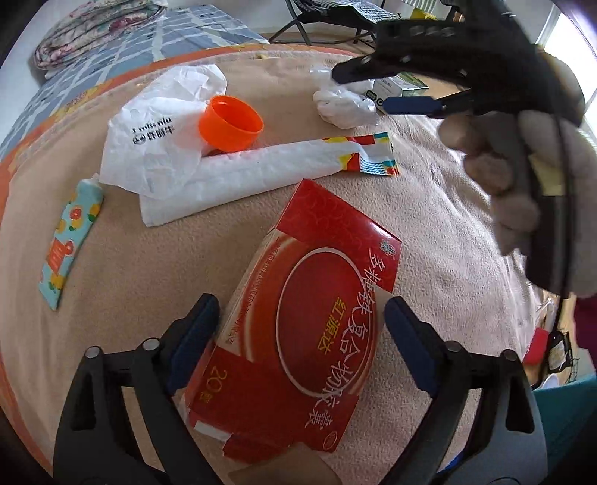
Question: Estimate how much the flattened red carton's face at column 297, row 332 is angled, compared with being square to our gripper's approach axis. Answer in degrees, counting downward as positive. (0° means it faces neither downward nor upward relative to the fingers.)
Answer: -39

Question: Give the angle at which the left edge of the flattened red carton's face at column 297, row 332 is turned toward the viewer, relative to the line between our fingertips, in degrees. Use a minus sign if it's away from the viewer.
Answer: 20

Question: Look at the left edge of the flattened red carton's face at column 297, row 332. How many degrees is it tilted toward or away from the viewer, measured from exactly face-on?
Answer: Toward by 20 degrees.

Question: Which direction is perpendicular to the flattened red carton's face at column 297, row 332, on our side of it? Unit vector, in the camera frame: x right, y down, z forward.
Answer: x=0.35, y=-0.36, z=-0.87

